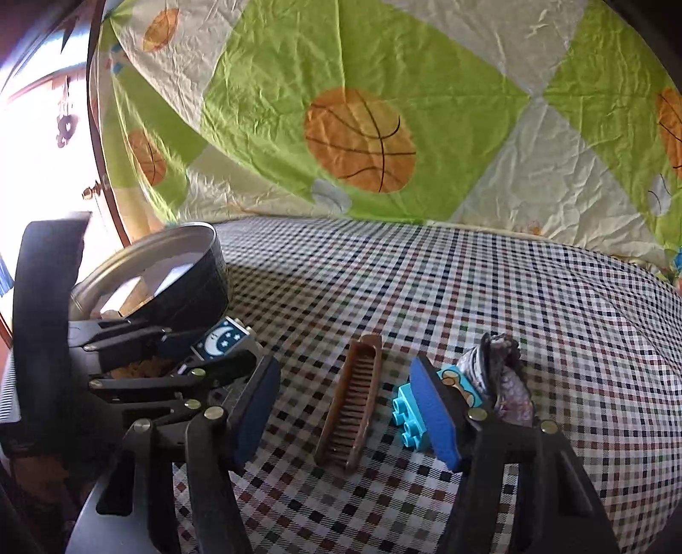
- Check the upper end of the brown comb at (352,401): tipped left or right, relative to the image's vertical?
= right
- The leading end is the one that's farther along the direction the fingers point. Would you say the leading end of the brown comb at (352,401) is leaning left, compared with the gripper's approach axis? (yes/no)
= no
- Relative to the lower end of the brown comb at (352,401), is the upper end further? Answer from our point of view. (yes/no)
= yes
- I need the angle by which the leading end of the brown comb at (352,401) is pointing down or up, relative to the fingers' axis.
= 29° up
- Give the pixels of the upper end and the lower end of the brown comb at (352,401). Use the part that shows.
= (370,332) and (333,469)
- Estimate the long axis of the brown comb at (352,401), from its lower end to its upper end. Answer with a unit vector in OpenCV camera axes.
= [0.26, -0.63, 0.73]
